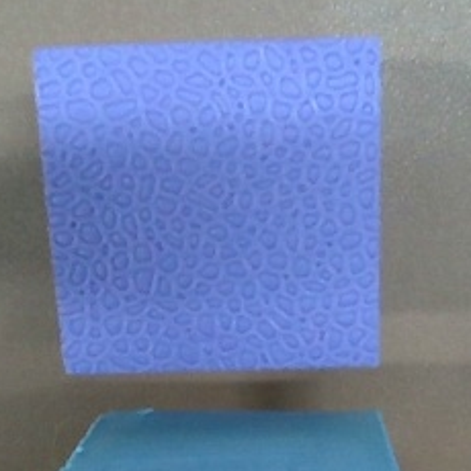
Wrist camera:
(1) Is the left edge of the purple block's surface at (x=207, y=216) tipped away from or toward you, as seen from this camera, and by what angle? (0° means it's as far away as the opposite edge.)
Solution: 5° away
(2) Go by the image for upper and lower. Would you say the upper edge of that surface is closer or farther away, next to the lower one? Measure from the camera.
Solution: Closer
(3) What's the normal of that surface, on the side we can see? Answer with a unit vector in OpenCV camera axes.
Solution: [-0.06, 0.17, -0.98]
